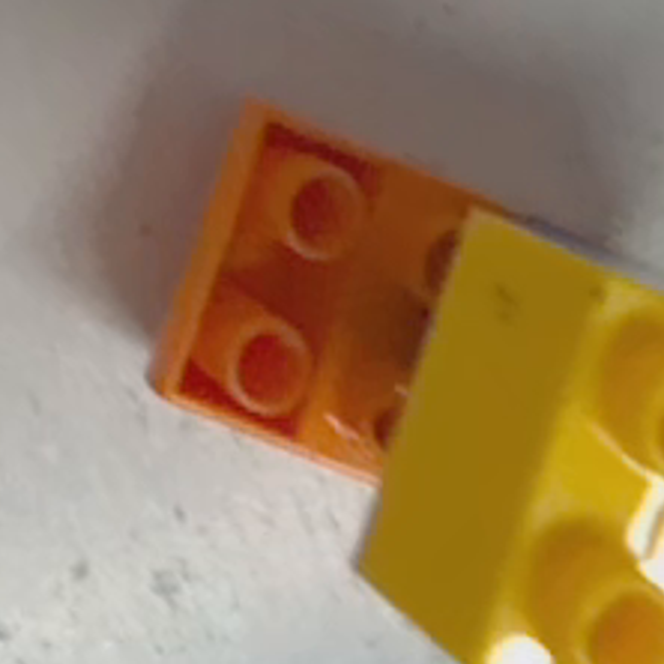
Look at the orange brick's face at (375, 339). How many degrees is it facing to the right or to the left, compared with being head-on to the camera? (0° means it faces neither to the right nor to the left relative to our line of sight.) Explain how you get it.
Normal (right, down, forward): x=0.25, y=0.18, z=-0.95
Result: 16° to the right
